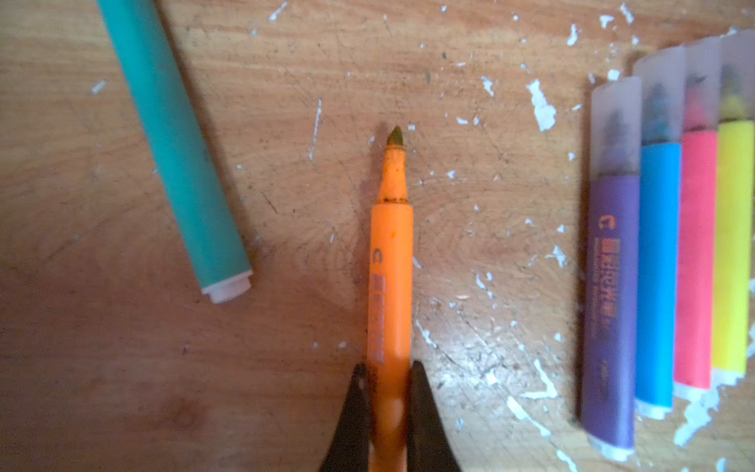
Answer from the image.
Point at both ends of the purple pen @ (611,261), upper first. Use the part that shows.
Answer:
(615,80) and (607,457)
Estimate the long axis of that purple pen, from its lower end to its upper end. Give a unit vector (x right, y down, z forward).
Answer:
[0.07, -1.00, 0.02]
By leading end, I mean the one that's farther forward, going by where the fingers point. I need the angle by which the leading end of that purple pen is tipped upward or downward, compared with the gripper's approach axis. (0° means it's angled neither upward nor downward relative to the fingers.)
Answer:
up by 61°
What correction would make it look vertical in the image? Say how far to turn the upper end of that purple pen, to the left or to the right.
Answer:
turn it left by 1°
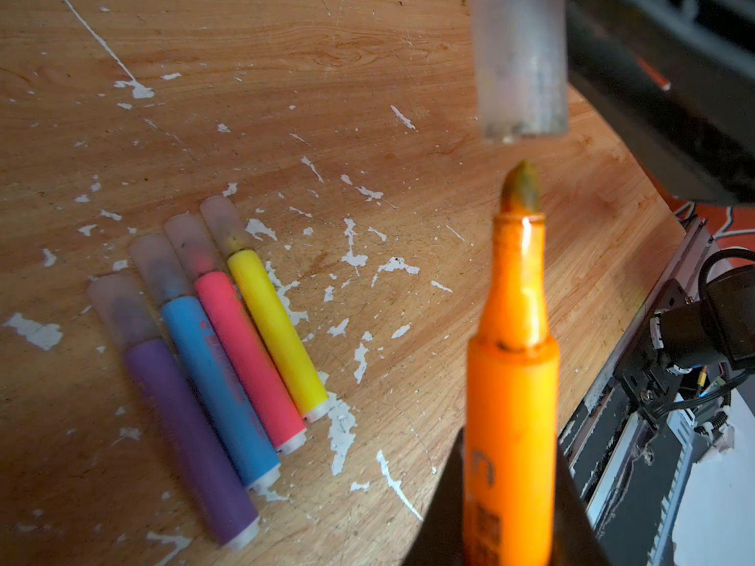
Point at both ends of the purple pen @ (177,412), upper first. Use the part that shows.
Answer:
(104,277) and (247,542)
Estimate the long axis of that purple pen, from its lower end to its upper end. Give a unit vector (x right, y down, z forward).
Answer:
[-0.52, -0.83, 0.18]
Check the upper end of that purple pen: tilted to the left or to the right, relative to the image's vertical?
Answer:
left
